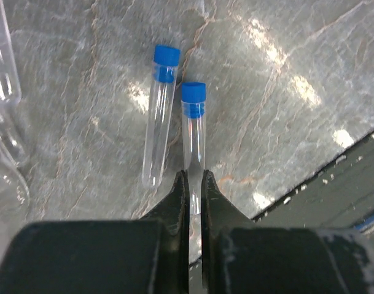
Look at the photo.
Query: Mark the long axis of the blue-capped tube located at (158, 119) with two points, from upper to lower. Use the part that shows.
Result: (167, 46) and (150, 188)
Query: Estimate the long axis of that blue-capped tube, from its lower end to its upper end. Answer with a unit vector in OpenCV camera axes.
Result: [0.16, -0.85, -0.50]
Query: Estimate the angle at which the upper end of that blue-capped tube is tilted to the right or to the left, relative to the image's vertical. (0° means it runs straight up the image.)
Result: Right by 7°
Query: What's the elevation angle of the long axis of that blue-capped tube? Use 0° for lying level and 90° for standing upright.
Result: 5°
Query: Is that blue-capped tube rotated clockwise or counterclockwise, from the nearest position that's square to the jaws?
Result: CW
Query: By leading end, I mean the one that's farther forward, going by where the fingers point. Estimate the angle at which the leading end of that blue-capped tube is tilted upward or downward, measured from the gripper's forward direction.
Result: Up by 70°
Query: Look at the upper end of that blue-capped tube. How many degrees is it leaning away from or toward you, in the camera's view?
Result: Toward by 27°
